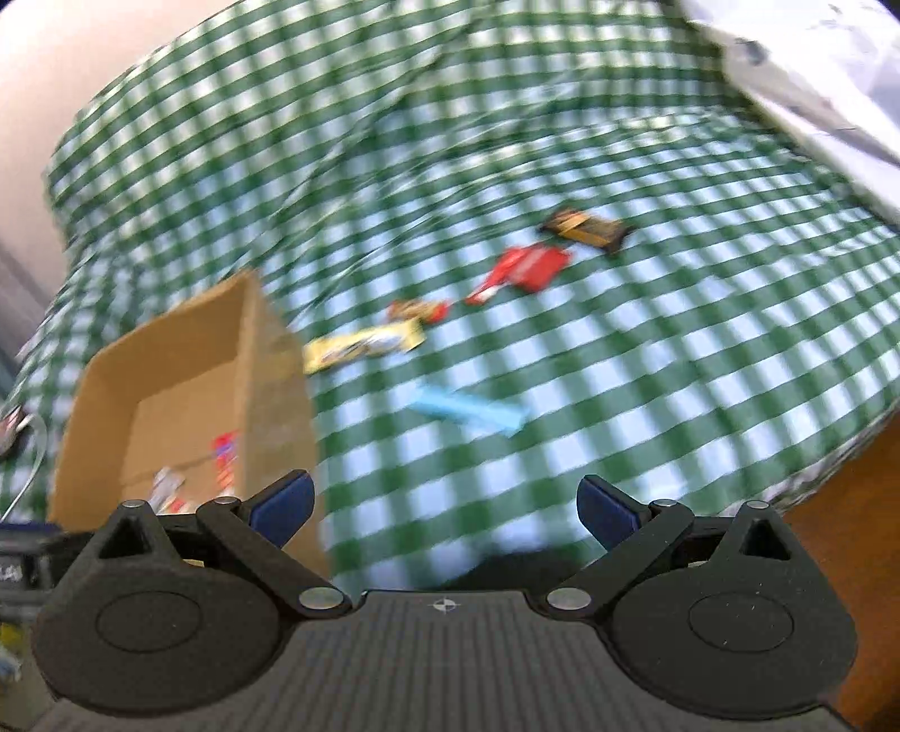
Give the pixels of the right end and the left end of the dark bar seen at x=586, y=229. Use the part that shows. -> x=629, y=240 and x=542, y=219
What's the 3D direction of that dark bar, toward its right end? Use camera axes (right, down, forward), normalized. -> [0.77, 0.35, -0.54]
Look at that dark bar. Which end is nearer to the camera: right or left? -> right
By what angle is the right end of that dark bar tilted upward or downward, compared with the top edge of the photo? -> 14 degrees down
